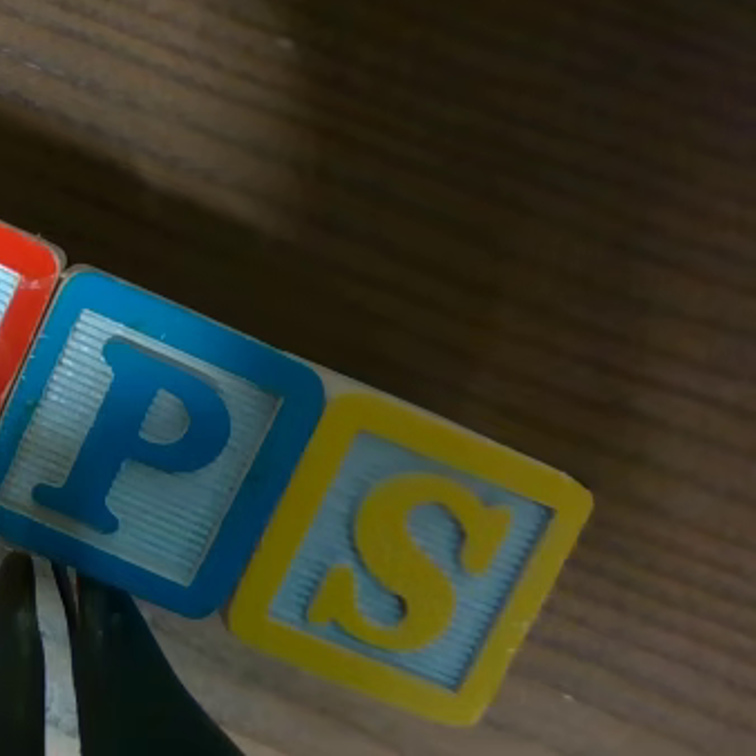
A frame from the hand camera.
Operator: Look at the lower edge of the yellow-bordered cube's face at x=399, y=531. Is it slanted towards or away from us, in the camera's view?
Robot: Away from us
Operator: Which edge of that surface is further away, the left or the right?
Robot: The right edge
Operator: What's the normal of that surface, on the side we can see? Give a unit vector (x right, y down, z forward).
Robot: x=0.38, y=0.14, z=-0.91
